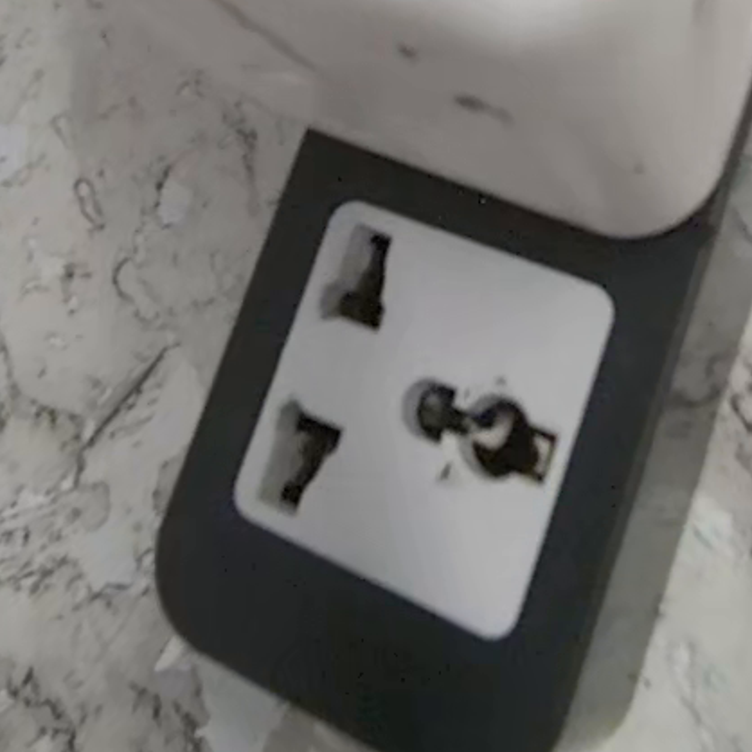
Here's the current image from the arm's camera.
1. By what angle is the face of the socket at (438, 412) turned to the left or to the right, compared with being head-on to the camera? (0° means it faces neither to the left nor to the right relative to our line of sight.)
left by 20°
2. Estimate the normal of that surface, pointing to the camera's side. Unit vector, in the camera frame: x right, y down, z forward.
x=-0.38, y=-0.09, z=-0.92
